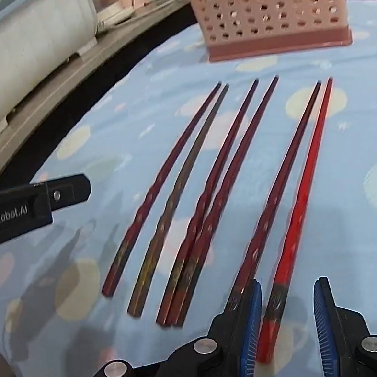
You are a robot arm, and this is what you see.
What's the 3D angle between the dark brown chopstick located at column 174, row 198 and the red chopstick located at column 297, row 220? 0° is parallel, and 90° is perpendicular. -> 6 degrees
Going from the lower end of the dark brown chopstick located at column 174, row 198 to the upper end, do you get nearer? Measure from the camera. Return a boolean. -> False
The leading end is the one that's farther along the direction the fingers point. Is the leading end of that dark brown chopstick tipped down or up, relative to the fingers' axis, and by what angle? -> Up by 40 degrees
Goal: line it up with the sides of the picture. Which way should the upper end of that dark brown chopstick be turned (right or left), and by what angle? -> Turn it left by 22 degrees
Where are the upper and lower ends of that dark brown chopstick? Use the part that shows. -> column 228, row 84 and column 133, row 316
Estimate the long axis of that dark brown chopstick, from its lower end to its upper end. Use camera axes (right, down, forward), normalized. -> (0.30, -0.76, 0.58)
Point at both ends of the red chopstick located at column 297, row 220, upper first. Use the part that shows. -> column 330, row 77 and column 261, row 362
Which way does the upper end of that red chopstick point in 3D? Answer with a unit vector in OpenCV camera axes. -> (0.39, -0.76, 0.51)
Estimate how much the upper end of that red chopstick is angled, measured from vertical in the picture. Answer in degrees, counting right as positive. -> 14
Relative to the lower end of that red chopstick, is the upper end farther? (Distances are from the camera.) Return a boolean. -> True
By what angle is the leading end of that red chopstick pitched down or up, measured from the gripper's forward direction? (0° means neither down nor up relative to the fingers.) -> Up by 41 degrees
